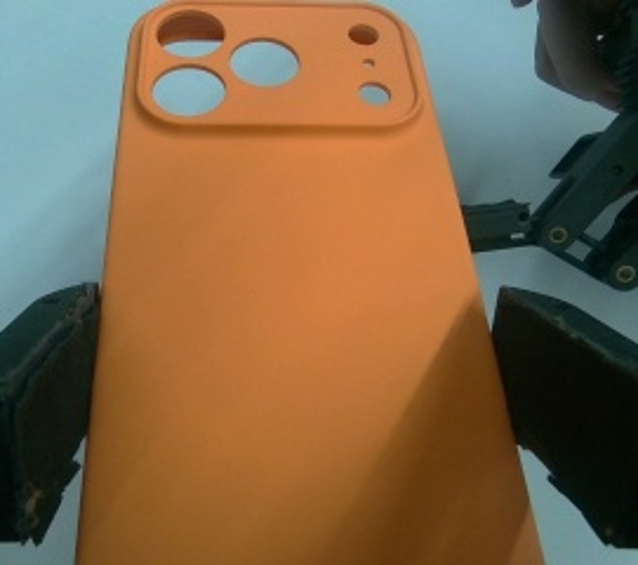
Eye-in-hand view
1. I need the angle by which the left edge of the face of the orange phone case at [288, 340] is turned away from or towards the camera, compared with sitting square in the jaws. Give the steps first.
Normal (right, down, forward): x=0.19, y=-0.37, z=-0.91
Line between the fingertips: x=0.99, y=0.01, z=0.13
Result: towards by 4°
